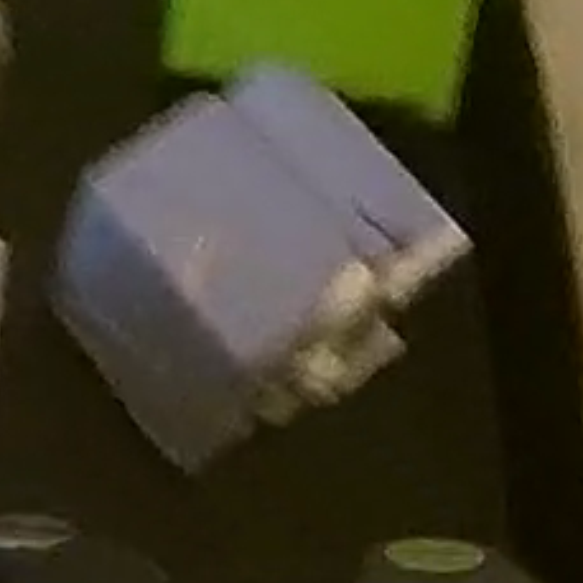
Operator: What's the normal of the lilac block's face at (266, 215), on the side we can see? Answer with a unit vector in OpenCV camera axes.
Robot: [0.27, -0.42, -0.87]
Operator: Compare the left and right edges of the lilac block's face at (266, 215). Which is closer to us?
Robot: the left edge
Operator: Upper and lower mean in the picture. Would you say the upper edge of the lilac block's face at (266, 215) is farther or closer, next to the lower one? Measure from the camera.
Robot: farther
